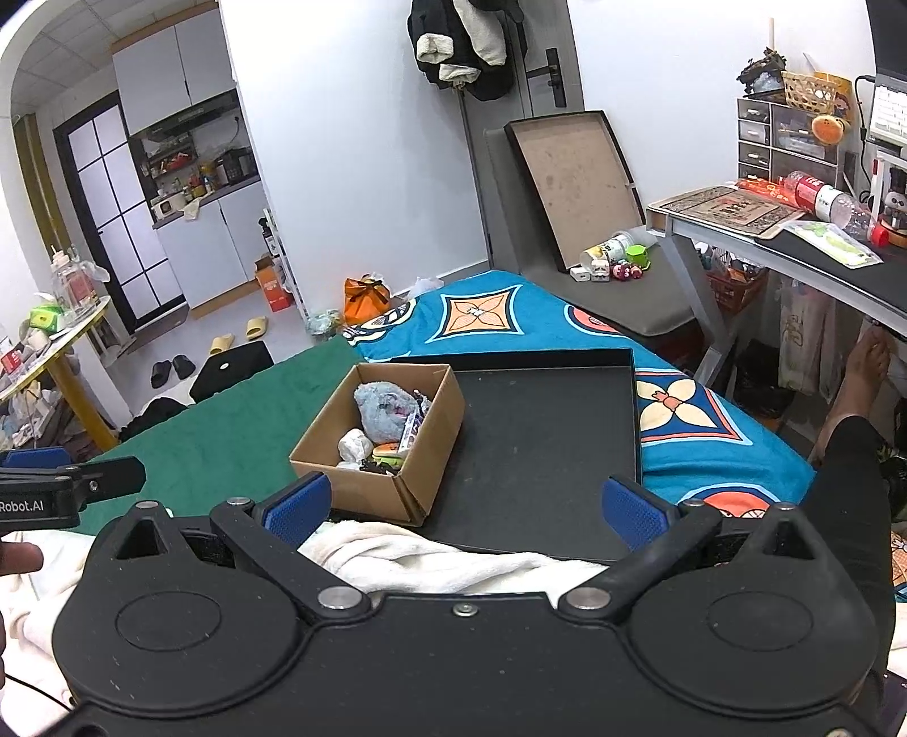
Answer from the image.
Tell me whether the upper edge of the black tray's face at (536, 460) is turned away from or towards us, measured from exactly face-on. away
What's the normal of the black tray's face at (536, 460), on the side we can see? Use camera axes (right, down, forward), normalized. (-0.22, -0.79, -0.58)
